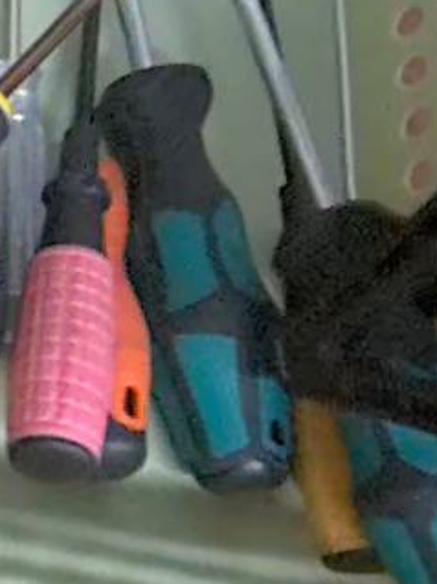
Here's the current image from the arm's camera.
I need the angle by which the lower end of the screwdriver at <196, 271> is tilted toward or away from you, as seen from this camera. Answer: toward me by 20 degrees
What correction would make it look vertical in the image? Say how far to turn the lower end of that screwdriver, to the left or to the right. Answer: turn it to the left by 14 degrees
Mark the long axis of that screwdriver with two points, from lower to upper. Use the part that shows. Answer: <249, 489> and <145, 62>
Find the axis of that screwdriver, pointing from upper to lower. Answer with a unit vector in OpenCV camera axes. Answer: (0.20, 0.93, -0.31)
